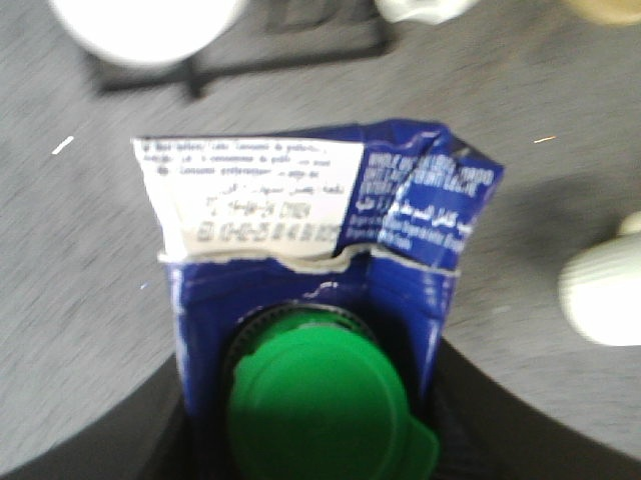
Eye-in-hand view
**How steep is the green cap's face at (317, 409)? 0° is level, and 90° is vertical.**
21 deg

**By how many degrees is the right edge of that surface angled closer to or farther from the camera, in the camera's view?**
farther by 2 deg

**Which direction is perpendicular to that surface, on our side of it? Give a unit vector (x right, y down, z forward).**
(0.04, 0.03, -1.00)

